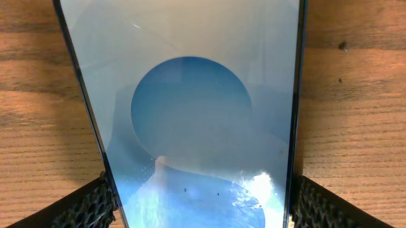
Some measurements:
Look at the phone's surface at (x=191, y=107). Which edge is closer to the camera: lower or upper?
upper

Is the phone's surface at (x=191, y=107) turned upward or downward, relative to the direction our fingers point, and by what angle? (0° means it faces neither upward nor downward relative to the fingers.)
up by 6 degrees

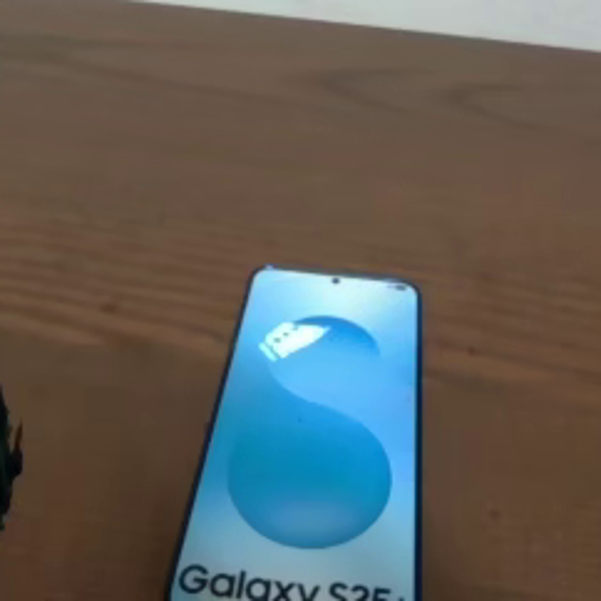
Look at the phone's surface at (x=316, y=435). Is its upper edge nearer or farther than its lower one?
farther

